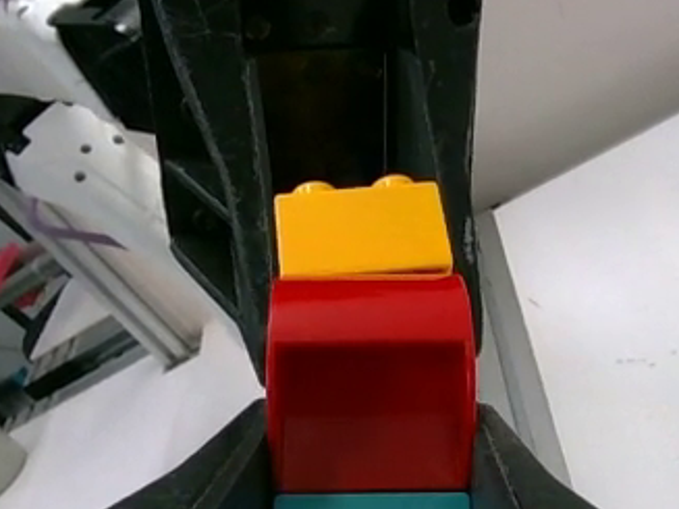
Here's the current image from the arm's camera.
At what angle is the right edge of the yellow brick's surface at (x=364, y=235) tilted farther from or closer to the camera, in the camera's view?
3° farther
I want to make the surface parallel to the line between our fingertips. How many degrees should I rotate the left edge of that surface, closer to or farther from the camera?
turn it 4° farther from the camera
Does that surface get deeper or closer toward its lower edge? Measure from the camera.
closer
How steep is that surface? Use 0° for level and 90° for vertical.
35°
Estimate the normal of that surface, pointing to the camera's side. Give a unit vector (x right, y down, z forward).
[0.01, -0.73, -0.68]
